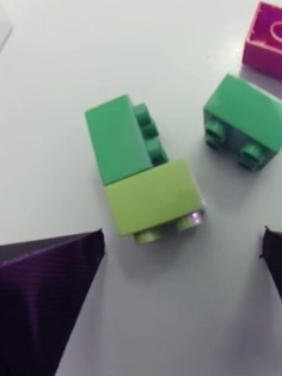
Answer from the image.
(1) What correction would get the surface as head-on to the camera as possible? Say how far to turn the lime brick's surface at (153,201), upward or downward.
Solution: turn it 5 degrees down
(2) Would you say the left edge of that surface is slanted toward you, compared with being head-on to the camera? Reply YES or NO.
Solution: NO
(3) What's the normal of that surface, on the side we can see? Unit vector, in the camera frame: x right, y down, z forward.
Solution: (-0.24, -0.14, -0.96)
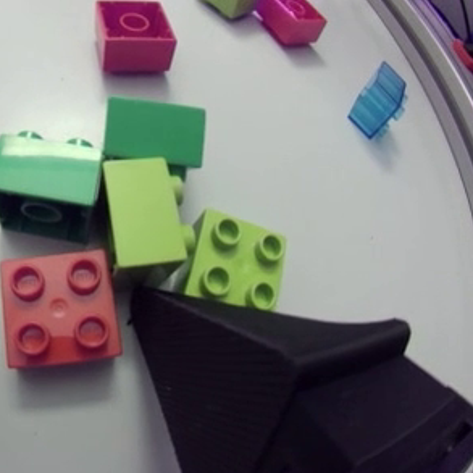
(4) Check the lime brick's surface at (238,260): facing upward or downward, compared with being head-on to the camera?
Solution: up
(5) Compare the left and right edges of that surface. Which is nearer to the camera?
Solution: left
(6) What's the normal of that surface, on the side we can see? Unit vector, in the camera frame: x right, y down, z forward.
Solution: (0.39, -0.31, -0.87)
